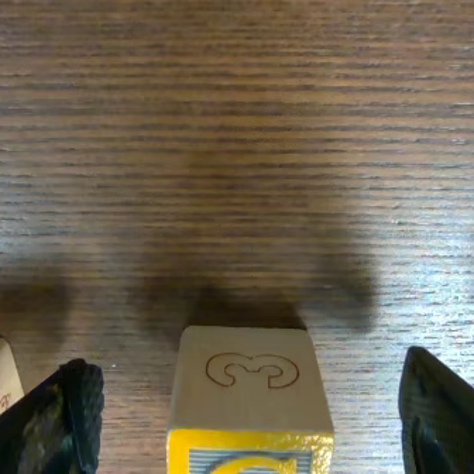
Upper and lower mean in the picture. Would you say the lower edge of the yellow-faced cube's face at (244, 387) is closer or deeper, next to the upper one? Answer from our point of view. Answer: Closer
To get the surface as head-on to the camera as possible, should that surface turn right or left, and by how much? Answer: Turn it 4° left
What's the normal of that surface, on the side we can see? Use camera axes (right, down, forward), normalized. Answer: x=0.04, y=-0.89, z=-0.45
